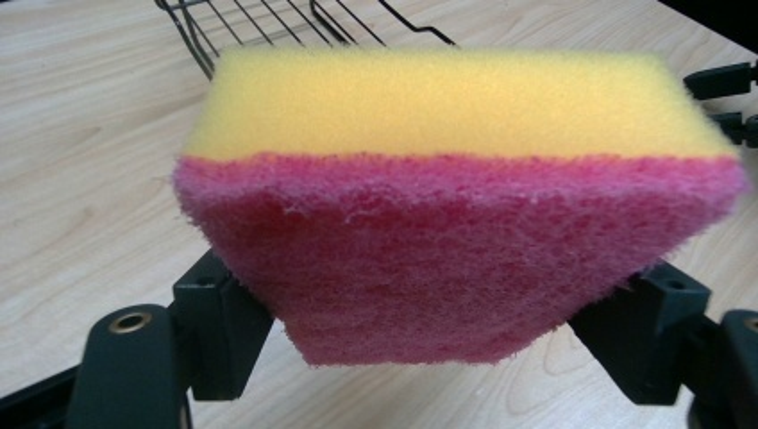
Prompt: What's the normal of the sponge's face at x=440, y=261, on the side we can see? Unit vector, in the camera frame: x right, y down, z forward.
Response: (0.02, 0.86, -0.51)

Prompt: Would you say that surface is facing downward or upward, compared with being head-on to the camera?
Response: Downward

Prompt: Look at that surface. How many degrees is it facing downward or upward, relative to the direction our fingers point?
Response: Downward by 42 deg

